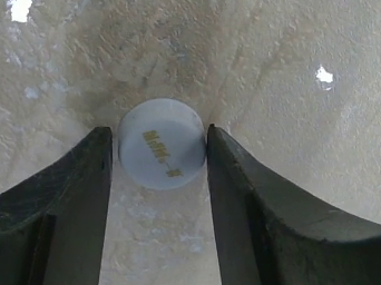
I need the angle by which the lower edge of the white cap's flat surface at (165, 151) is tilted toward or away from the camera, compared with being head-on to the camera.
33° away
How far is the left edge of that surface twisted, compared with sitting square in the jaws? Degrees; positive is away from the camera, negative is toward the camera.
0
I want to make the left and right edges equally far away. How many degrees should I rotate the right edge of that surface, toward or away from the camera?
turn it 1° toward the camera
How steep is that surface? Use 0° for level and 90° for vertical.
3°
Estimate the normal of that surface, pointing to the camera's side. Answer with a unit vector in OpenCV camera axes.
x=0.06, y=0.52, z=-0.85
